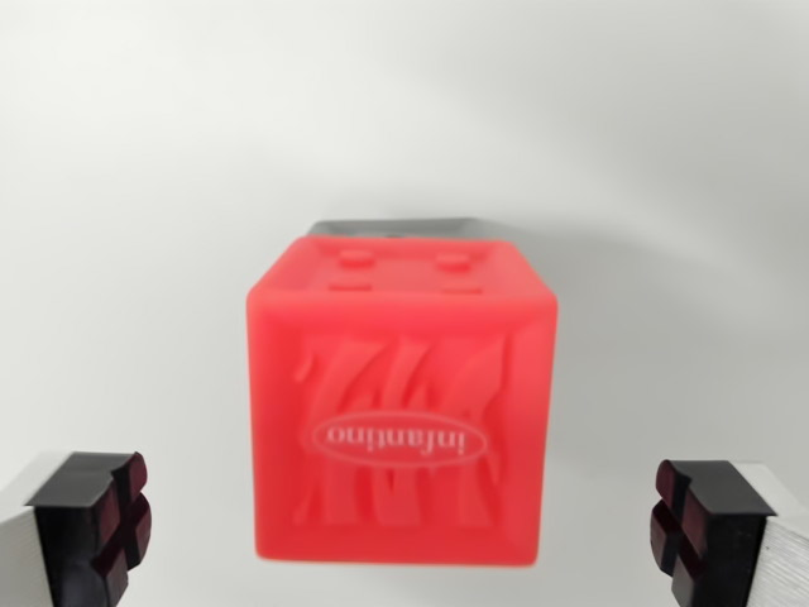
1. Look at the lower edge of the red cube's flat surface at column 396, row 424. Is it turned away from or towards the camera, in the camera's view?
away
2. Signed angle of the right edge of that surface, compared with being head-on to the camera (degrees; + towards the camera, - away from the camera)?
1
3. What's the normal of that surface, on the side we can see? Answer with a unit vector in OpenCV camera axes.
[-0.01, 0.23, -0.97]
